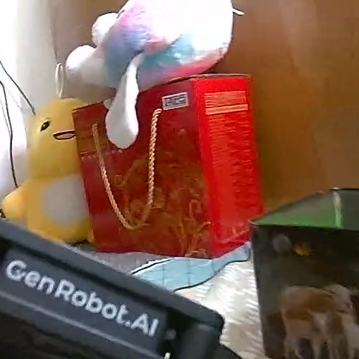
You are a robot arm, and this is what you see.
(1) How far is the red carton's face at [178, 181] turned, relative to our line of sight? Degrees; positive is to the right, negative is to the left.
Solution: -41
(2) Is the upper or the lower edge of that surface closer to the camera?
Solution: upper
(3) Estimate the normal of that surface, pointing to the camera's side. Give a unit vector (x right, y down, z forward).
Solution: [-0.64, 0.19, -0.75]
